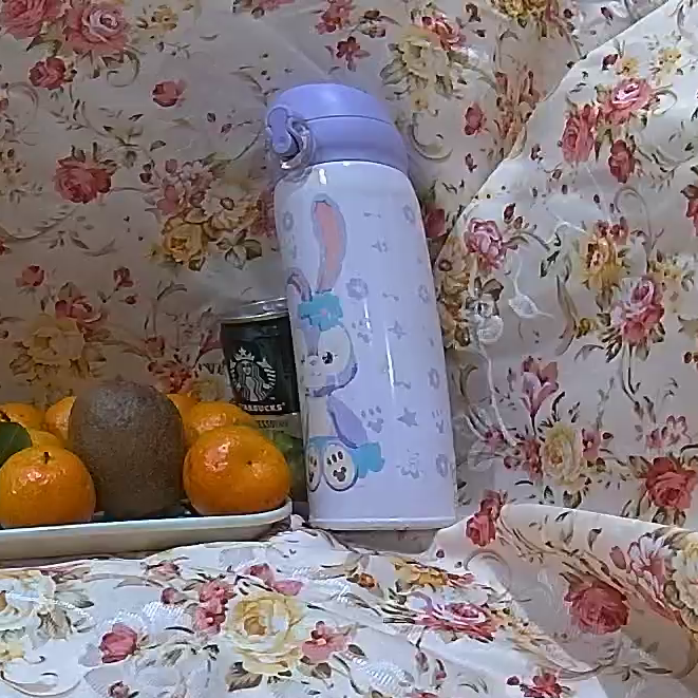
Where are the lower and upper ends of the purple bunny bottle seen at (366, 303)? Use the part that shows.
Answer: (379, 528) and (331, 83)
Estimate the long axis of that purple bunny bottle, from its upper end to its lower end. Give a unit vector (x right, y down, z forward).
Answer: x=0.05, y=0.98, z=-0.18
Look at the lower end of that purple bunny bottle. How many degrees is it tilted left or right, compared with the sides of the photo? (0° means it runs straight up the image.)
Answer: right by 6 deg
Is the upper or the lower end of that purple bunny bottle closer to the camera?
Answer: lower
